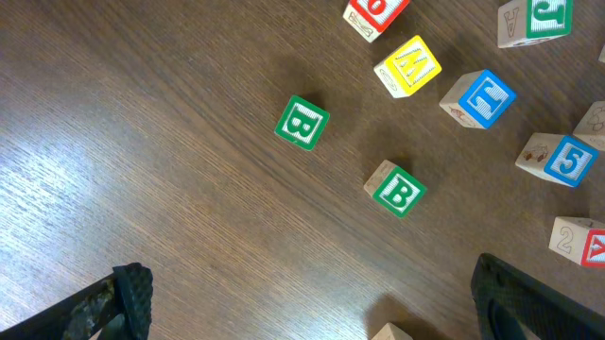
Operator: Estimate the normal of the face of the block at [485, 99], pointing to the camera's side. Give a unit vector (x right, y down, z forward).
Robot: [0.01, 0.16, -0.99]
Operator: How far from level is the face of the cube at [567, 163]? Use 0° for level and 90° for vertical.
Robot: 1 degree
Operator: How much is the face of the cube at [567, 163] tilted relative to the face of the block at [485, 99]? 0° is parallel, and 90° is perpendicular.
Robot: 1 degree
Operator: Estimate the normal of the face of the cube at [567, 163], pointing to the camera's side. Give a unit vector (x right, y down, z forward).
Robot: [0.00, 0.16, -0.99]
